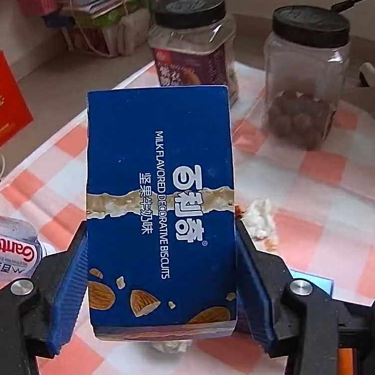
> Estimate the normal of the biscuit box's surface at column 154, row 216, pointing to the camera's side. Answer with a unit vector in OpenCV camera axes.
[0.06, -0.04, -1.00]
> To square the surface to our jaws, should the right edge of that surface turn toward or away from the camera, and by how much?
turn it away from the camera by 1°
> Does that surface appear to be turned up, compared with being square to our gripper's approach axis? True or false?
true
